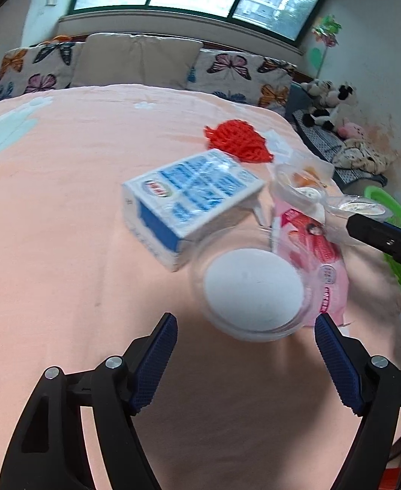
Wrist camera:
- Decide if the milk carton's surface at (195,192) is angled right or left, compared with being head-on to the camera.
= right
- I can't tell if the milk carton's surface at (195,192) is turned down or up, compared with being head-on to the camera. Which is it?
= up
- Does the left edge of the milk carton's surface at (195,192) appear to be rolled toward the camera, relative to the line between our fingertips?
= yes
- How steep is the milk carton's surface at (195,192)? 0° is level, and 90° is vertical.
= 3 deg
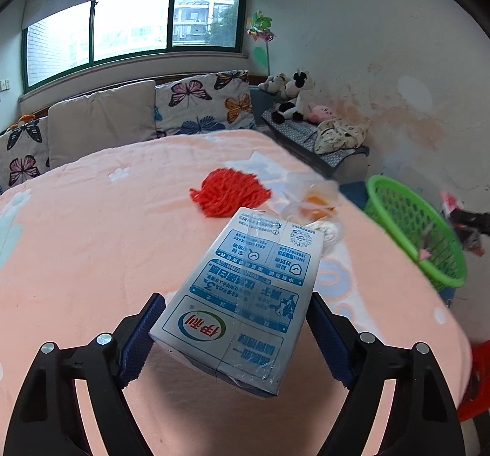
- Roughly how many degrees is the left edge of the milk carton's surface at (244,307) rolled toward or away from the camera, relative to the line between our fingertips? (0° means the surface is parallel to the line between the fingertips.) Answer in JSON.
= {"direction": "toward", "degrees": 2}
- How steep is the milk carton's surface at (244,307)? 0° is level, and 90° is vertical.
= 2 deg
